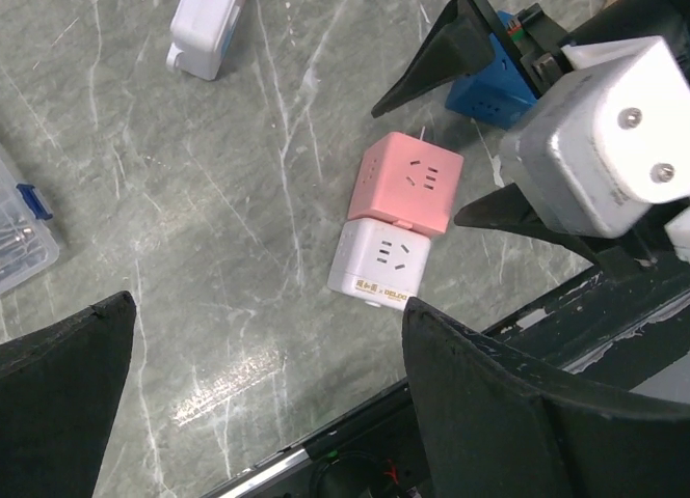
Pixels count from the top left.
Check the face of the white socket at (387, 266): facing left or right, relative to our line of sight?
Right.
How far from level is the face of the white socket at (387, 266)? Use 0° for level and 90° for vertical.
6 deg.
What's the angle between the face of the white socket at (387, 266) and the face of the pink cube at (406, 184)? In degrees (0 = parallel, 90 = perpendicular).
2 deg.
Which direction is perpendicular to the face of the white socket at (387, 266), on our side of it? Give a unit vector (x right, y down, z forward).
x=0.26, y=-0.01, z=-0.96
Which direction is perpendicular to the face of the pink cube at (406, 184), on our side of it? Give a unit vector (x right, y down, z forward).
x=0.30, y=-0.01, z=-0.95
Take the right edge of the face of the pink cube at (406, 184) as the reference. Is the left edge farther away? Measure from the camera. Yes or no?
No.
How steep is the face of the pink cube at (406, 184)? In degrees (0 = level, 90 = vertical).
6 deg.
